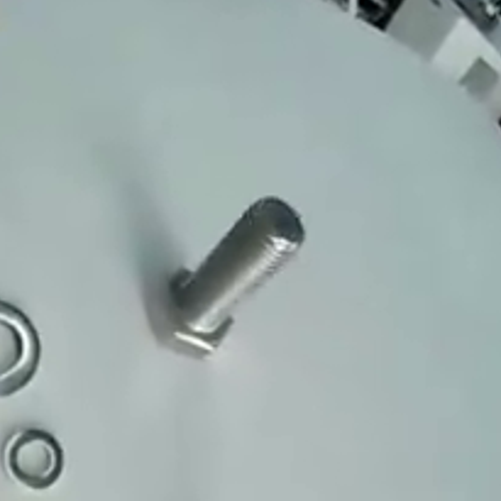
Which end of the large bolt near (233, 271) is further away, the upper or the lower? Lower.
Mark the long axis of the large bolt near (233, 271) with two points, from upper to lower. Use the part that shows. (289, 206) and (174, 335)
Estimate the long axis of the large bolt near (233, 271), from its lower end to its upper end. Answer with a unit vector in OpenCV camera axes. (0.54, -0.57, -0.62)
